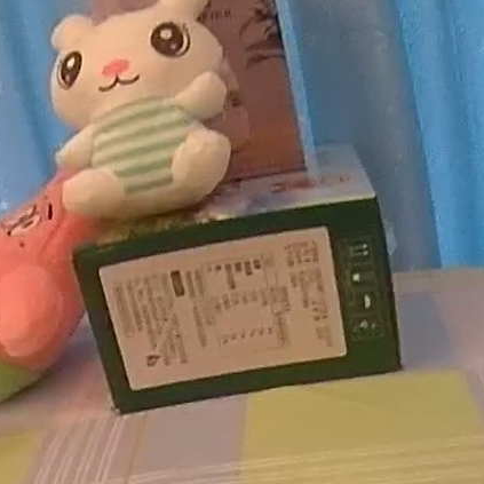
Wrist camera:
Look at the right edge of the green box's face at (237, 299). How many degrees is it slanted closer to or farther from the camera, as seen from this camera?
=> closer by 4 deg
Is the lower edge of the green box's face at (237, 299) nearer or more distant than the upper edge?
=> more distant
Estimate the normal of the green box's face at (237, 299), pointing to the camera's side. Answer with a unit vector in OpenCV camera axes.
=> x=-0.06, y=0.21, z=-0.97
